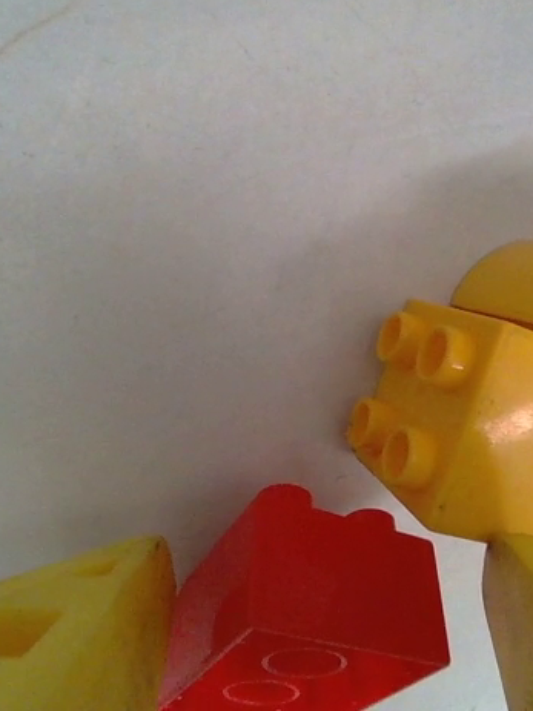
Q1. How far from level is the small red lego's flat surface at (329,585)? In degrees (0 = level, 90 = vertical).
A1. 56°

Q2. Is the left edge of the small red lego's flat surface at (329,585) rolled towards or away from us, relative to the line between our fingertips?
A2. towards

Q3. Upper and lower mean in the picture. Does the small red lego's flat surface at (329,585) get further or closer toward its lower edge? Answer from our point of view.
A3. closer

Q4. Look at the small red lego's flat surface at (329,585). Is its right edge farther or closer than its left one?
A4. farther

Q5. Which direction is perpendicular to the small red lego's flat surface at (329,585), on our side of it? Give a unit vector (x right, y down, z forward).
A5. x=0.25, y=-0.69, z=-0.68

